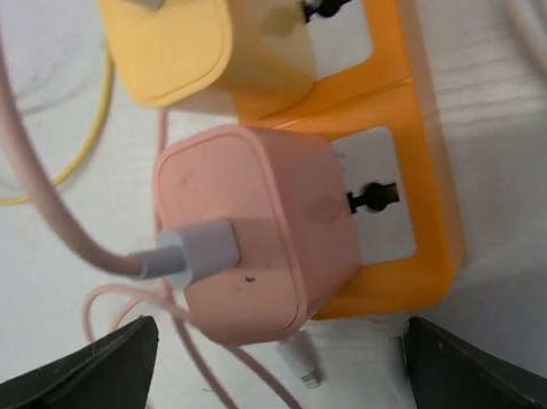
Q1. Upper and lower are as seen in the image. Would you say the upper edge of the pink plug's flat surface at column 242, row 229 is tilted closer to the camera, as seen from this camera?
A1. yes

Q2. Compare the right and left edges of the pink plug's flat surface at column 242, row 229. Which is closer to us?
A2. right

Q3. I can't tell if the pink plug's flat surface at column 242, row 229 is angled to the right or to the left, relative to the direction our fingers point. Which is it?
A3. left

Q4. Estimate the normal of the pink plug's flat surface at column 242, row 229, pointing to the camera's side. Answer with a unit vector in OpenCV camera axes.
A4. x=-0.44, y=0.12, z=-0.89

